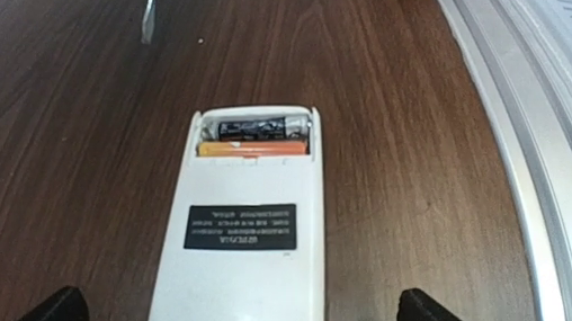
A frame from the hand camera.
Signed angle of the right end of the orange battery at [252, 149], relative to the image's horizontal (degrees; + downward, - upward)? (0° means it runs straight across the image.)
-1
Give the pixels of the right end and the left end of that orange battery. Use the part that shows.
[306, 147] and [198, 149]
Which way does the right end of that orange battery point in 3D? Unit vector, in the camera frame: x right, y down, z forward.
[1.00, -0.02, -0.05]
